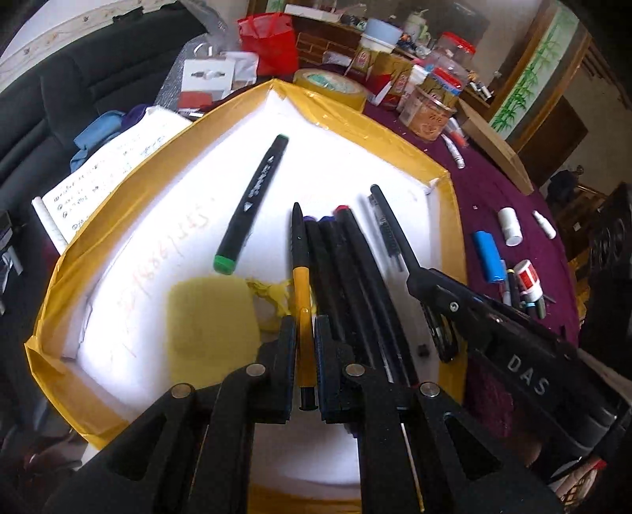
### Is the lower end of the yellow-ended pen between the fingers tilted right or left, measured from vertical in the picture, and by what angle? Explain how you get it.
Ends: lower (309,410); upper (297,202)
Result: Right by 3 deg.

